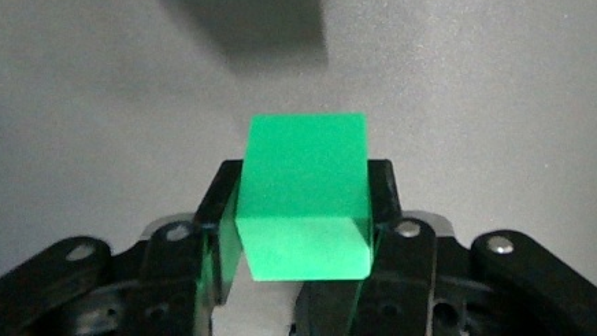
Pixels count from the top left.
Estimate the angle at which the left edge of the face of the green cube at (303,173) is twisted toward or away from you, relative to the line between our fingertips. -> 1° toward.
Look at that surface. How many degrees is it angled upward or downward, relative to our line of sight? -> 35° up.
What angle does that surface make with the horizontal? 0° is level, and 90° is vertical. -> 90°.
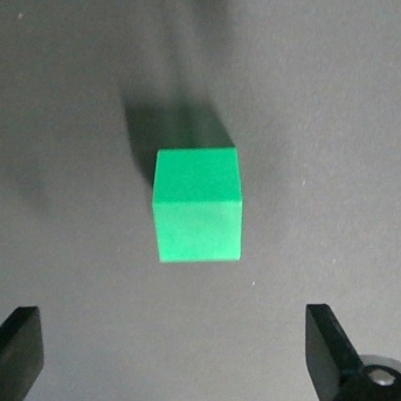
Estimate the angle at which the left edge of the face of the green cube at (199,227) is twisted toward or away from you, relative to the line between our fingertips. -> 1° away.
